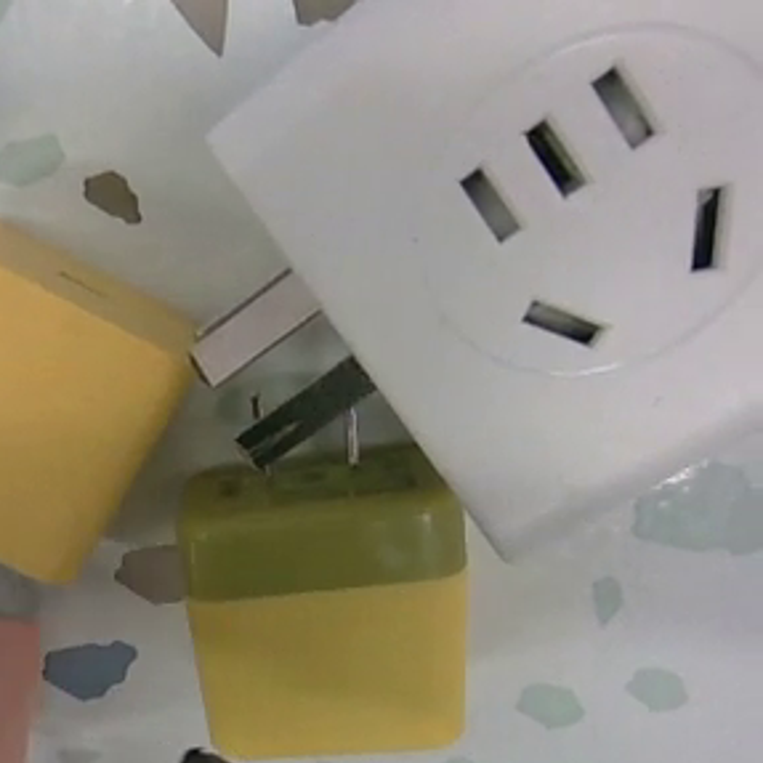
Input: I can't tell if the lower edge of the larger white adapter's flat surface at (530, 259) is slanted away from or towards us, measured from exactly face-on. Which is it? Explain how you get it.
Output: Normal (right, down, forward): (0.12, 0.25, -0.96)
Result: Away from us.
